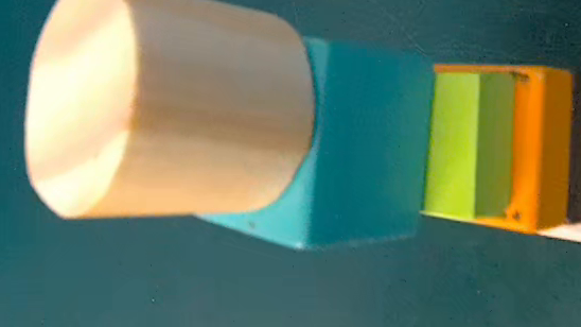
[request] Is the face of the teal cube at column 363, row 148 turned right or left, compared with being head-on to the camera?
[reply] right
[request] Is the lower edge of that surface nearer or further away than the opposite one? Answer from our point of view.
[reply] further away
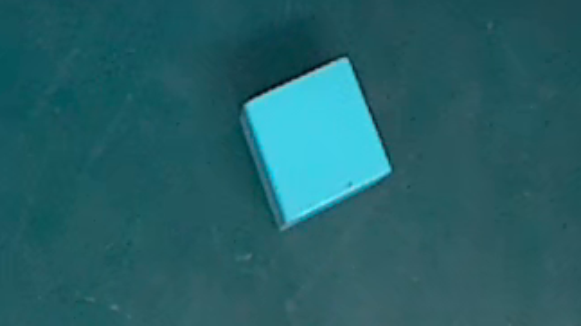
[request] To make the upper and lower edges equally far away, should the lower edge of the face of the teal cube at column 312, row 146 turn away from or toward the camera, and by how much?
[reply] turn it away from the camera by 8°
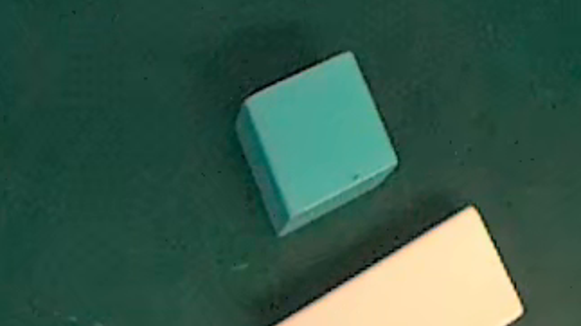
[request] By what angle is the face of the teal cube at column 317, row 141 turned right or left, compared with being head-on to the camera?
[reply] right by 7°
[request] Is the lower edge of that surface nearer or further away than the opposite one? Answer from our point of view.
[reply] nearer
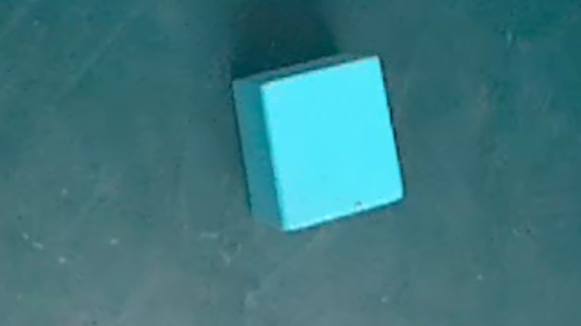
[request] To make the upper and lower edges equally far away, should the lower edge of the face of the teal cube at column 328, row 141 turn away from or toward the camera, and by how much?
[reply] turn it toward the camera by 3°
